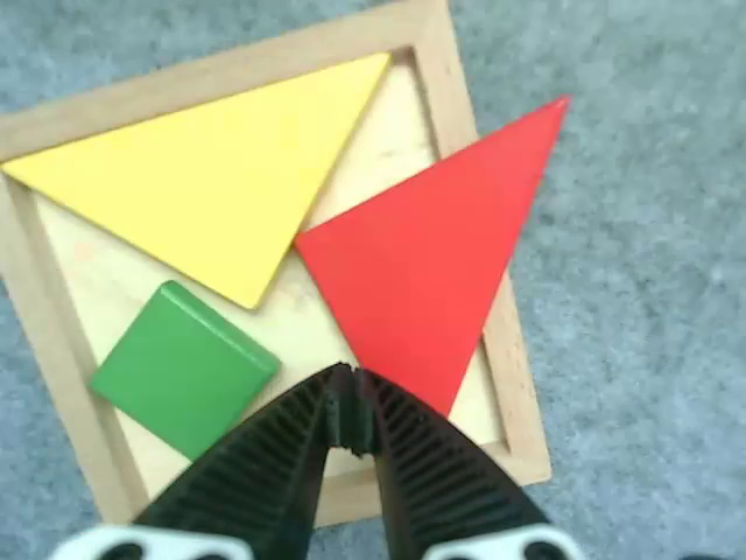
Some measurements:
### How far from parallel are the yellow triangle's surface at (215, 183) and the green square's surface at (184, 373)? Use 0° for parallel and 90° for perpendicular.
4 deg

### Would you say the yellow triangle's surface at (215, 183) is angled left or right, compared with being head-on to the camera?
left

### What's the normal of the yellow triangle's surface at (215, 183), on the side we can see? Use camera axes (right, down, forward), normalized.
x=-0.07, y=0.14, z=-0.99

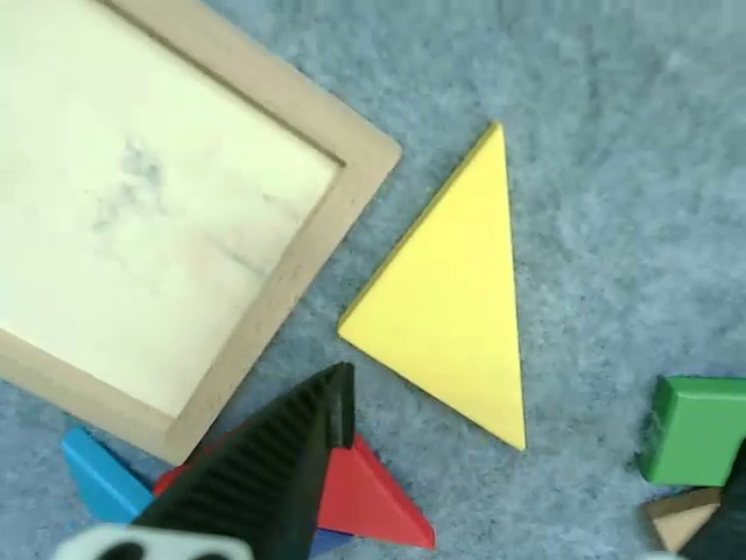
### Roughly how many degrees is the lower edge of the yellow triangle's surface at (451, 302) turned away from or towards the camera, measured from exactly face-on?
28 deg away from the camera

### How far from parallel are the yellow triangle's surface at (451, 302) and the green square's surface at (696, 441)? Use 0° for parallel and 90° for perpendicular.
1 deg

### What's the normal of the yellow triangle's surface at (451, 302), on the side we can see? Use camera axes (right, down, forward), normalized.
x=-0.08, y=0.43, z=-0.90

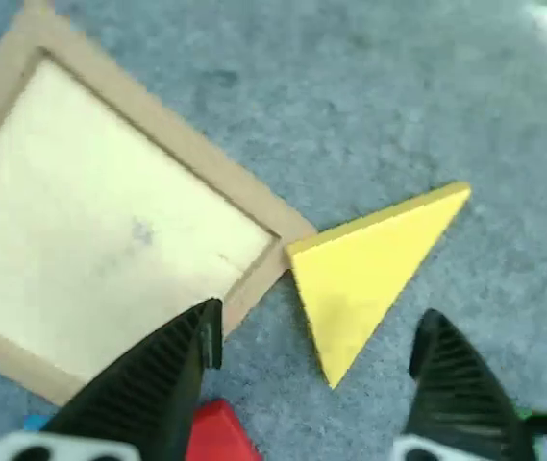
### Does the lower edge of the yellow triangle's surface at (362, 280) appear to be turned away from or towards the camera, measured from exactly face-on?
away from the camera

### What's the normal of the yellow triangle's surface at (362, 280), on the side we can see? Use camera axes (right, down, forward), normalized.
x=0.07, y=0.31, z=-0.95

